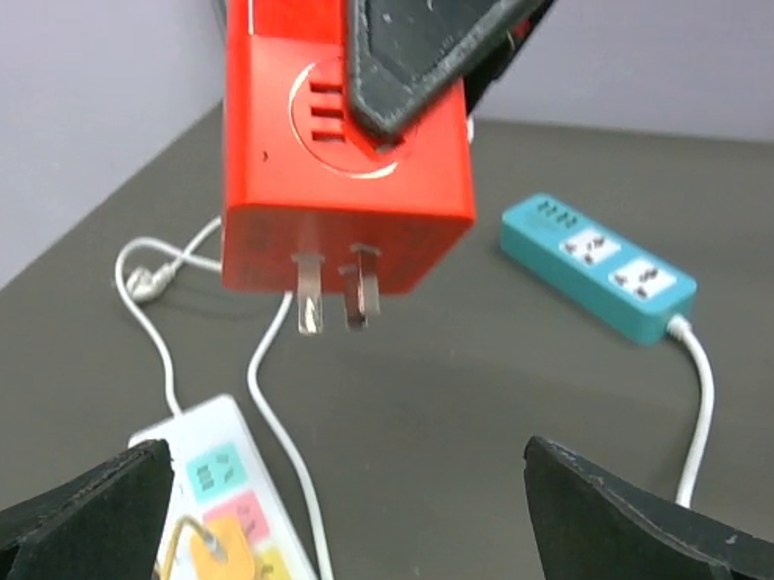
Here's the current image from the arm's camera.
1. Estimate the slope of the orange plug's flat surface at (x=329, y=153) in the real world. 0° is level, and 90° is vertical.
41°
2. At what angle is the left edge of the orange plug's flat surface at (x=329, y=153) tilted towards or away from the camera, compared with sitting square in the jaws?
towards by 11°
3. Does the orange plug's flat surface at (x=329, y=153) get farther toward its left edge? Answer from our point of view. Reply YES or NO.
NO
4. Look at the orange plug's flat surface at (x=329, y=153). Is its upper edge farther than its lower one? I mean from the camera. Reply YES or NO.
YES
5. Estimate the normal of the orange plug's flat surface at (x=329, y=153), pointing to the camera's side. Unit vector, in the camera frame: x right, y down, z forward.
(0.24, -0.24, -0.94)
